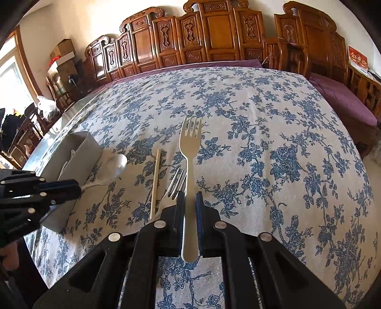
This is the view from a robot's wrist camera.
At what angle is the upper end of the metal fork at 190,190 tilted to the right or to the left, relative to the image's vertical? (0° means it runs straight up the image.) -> 0 deg.
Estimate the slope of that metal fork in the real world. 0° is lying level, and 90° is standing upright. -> 1 deg.
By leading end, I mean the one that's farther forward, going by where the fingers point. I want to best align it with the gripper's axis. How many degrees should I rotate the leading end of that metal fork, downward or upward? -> Turn it downward by 35 deg.
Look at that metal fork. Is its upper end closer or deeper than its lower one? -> Deeper.
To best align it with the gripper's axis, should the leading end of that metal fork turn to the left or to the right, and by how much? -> 0 deg.
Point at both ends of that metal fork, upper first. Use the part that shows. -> 189,117 and 190,262
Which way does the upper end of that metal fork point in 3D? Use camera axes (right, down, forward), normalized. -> (-0.01, -0.73, 0.68)
